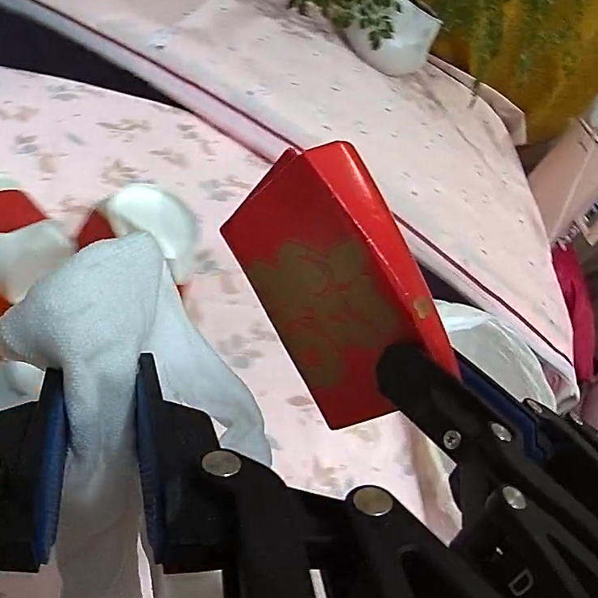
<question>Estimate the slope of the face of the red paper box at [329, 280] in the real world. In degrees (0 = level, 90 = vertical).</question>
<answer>84 deg</answer>
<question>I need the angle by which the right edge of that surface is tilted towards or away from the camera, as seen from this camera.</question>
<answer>Towards the camera by 27 deg</answer>
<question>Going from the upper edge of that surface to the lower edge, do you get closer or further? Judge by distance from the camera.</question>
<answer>Further</answer>
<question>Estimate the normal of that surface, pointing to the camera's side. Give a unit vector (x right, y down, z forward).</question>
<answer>x=-0.49, y=0.33, z=-0.81</answer>
